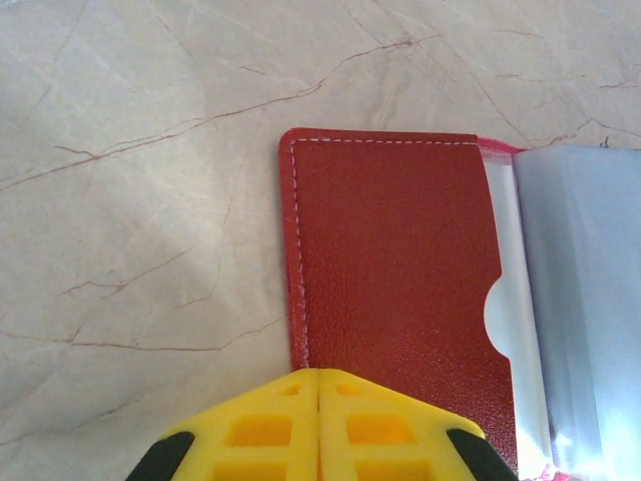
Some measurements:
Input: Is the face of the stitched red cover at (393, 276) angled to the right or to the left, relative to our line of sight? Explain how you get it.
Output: Normal (right, down, forward): x=0.27, y=-0.16, z=-0.95
Result: Right
